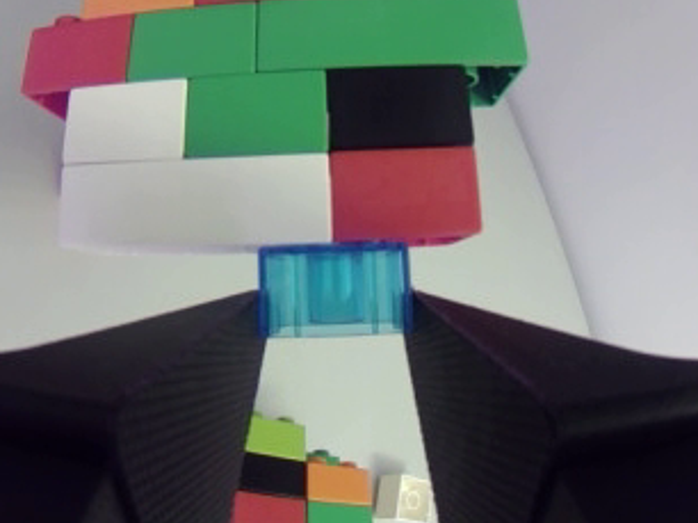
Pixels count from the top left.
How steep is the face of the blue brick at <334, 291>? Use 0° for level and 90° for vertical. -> 47°
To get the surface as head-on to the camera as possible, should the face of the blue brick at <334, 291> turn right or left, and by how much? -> turn it 1° right
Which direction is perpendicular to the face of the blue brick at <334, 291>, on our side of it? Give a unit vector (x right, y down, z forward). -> x=0.00, y=-0.04, z=-1.00
